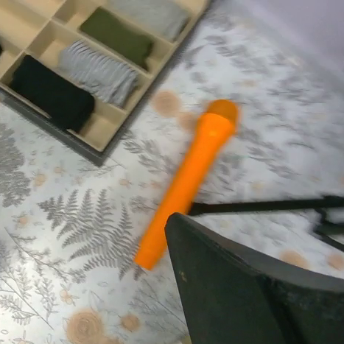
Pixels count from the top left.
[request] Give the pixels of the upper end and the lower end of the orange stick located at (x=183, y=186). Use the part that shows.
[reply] (x=232, y=102) and (x=138, y=264)
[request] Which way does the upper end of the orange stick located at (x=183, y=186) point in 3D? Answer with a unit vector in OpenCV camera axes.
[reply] x=0.47, y=-0.85, z=0.25
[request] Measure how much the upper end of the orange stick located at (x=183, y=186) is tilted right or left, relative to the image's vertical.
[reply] 30° right
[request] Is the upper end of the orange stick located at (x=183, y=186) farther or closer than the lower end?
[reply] Farther
